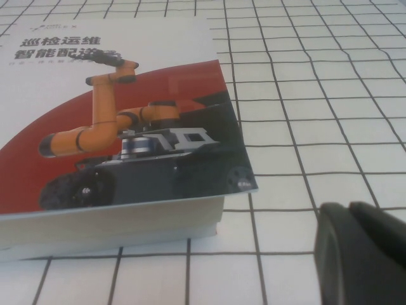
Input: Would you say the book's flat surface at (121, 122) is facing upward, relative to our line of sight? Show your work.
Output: Normal (right, down, forward): (0.00, -0.77, -0.64)
Result: Yes
